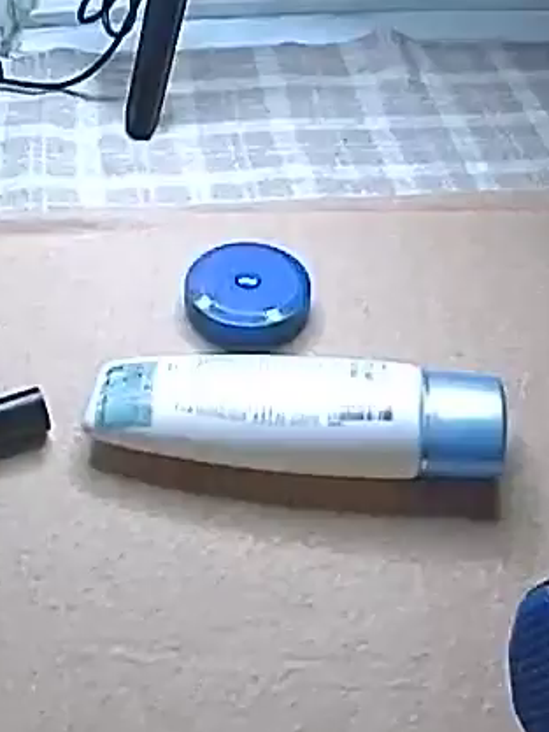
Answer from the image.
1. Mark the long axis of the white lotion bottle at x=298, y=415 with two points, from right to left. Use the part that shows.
x=509, y=426 and x=86, y=401
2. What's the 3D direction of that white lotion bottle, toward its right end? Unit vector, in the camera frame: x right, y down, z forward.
x=0.99, y=0.06, z=-0.10
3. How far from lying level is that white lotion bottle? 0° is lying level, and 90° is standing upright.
5 degrees
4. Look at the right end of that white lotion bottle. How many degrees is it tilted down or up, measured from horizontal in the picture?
3 degrees down
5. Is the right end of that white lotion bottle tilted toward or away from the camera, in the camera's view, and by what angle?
5 degrees toward
